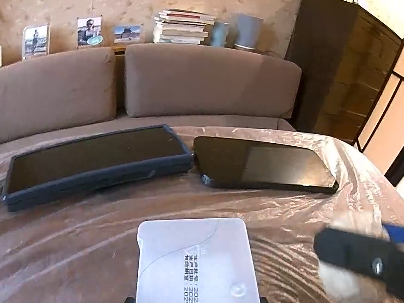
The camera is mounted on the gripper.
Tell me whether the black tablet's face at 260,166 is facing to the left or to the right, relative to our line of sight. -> right
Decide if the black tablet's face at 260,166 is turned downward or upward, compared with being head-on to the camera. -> up
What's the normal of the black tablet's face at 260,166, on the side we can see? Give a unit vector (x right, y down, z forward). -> x=0.16, y=-0.84, z=-0.52
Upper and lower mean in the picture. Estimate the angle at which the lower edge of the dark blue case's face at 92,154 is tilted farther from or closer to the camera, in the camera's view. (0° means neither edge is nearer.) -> closer by 58 degrees
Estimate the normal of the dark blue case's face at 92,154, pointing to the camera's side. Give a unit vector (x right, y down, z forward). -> x=0.14, y=-0.84, z=-0.52
